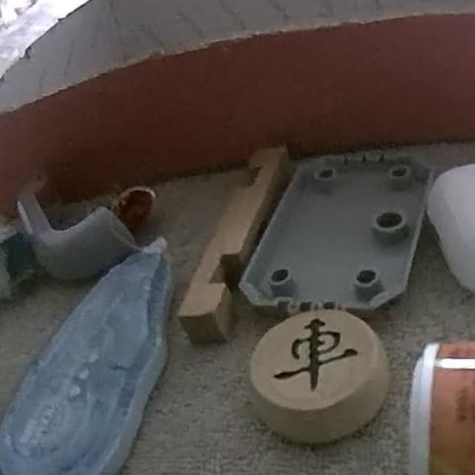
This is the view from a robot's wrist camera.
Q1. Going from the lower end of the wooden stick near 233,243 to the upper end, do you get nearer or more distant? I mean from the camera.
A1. More distant.

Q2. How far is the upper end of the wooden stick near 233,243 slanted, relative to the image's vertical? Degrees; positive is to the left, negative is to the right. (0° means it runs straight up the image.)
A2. -25

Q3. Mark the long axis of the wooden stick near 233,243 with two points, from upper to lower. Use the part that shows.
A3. 281,147 and 190,342

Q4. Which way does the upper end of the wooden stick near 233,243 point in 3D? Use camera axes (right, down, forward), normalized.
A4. (0.31, -0.66, 0.68)

